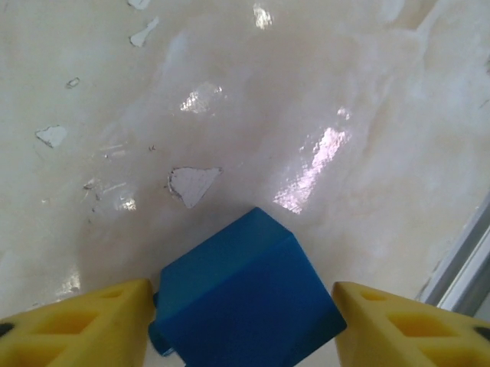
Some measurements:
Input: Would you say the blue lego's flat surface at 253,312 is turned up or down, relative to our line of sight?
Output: Down.
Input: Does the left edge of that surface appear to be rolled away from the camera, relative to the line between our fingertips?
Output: No.
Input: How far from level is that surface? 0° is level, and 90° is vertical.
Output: 3 deg.
